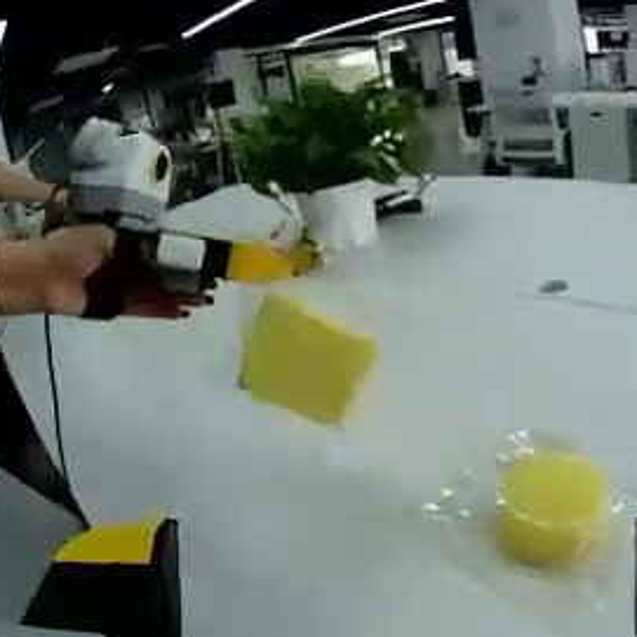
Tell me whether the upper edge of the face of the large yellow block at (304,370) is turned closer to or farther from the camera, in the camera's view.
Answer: Closer to the camera.
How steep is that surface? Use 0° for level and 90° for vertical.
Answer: 71 deg.
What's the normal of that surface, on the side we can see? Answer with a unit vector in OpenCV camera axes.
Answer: (-0.13, 0.14, -0.98)
